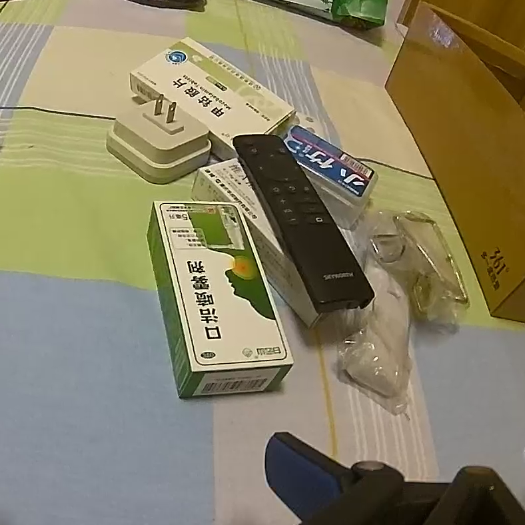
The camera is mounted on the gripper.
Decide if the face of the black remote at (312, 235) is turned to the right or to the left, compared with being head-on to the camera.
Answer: Right
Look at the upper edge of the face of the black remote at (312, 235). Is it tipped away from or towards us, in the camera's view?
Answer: Away
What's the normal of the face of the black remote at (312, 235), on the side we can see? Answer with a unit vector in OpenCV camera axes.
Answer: x=0.23, y=-0.67, z=-0.71
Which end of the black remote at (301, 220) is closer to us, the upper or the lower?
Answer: Lower
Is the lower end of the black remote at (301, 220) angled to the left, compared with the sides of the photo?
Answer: Nope
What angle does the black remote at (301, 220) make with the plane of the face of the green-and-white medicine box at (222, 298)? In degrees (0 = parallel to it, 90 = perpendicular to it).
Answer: 3°
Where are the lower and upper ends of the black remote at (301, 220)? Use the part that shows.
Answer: (347, 315) and (248, 128)
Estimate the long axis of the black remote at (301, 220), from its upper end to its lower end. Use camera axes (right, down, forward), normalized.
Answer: x=0.31, y=0.74, z=-0.60
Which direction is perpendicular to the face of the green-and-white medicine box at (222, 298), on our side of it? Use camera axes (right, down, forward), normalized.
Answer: x=0.33, y=-0.63, z=-0.70
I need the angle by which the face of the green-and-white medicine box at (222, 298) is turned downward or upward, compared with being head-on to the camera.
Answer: Up by 37°
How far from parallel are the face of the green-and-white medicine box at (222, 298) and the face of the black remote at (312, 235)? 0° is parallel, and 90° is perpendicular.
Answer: 6°
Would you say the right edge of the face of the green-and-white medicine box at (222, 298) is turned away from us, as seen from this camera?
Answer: Yep
